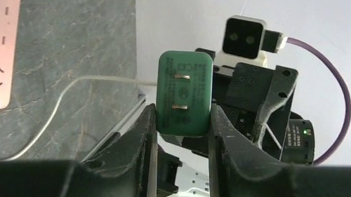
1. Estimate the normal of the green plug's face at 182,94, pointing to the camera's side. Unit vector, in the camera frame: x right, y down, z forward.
[-0.11, 0.01, -0.99]
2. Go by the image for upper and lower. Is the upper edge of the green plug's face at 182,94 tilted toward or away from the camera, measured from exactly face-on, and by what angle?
0 degrees
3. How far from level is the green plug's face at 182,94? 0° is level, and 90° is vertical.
85 degrees
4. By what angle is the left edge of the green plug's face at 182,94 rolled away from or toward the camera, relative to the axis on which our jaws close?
away by 3 degrees
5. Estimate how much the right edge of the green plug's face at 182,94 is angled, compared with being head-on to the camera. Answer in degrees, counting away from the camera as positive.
-5
